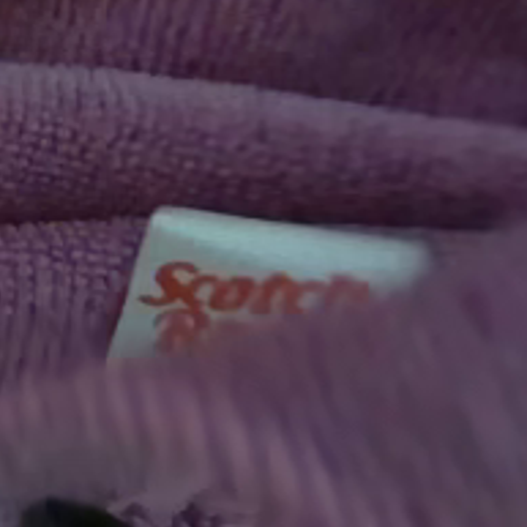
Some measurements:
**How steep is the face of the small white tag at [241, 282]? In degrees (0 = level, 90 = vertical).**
8 degrees

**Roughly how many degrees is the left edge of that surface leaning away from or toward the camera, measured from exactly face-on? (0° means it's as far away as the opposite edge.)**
toward by 30 degrees

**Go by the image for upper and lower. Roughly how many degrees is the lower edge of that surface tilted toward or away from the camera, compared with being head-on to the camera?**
away by 16 degrees

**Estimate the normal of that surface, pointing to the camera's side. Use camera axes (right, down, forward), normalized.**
(0.50, 0.22, -0.84)

